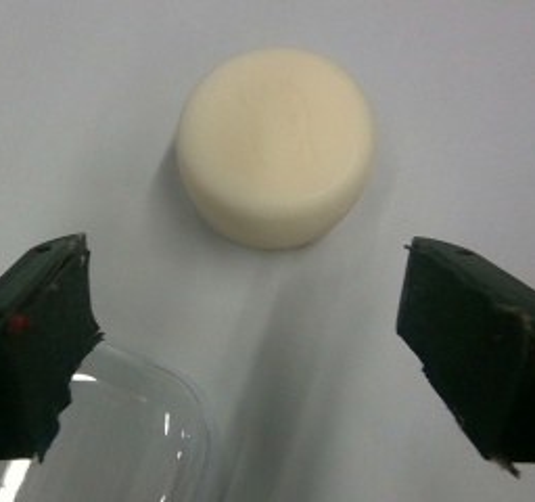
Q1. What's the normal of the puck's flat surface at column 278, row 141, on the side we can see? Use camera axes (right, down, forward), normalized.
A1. x=0.05, y=-0.26, z=-0.97

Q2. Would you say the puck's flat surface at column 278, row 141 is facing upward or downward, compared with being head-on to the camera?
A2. up

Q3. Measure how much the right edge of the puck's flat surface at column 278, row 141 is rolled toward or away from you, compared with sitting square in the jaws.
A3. 5 degrees toward

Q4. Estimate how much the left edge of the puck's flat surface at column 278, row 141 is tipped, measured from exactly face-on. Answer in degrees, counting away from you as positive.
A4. -4

